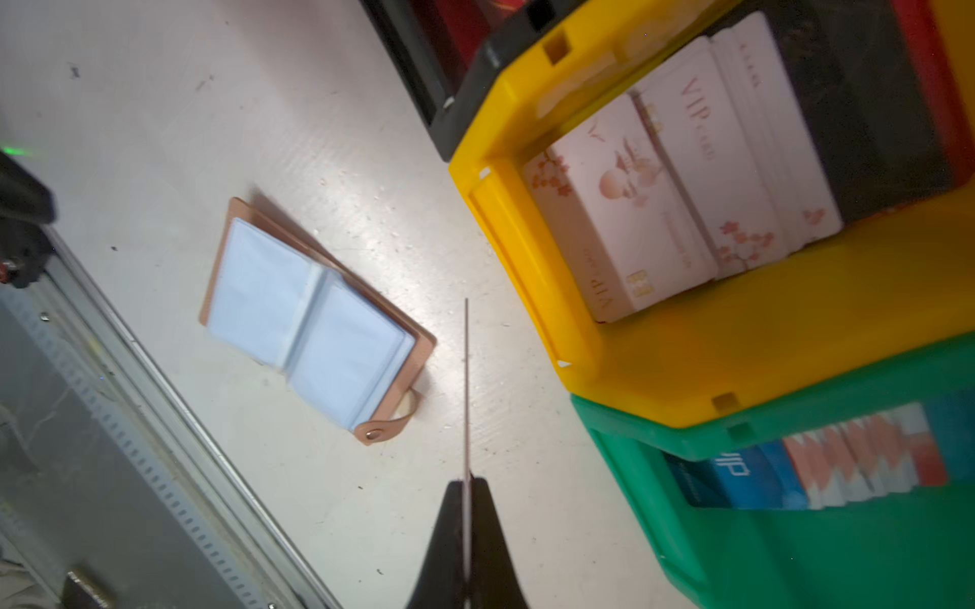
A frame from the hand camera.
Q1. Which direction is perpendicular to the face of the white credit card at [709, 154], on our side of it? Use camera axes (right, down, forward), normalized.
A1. (-0.32, 0.37, -0.87)

